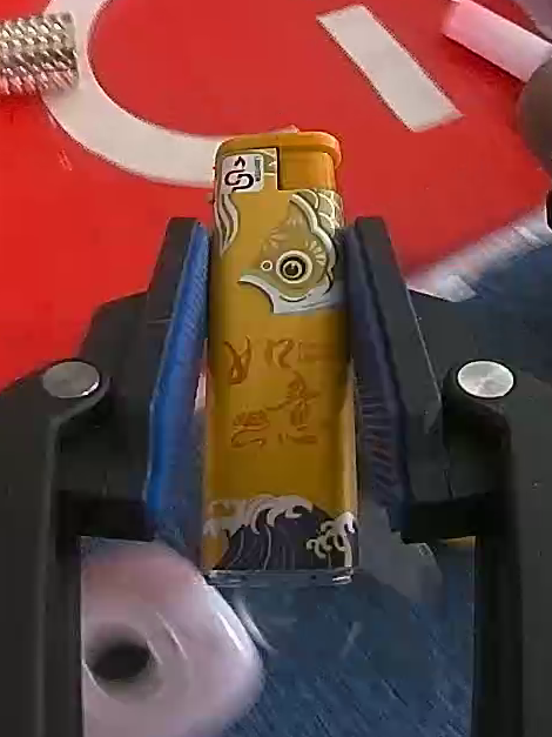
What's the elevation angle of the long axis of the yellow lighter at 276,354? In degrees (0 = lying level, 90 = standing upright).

7°

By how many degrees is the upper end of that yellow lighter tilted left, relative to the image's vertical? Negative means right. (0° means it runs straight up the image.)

0

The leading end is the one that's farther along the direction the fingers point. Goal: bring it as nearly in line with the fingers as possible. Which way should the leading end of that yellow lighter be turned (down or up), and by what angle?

turn it down by 35°

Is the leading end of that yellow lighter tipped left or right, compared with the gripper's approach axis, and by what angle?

0°

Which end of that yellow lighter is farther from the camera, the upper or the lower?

the upper end

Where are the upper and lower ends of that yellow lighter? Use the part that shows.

275,129 and 277,576

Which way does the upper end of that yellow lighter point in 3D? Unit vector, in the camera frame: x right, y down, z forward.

x=0.00, y=-0.97, z=0.25

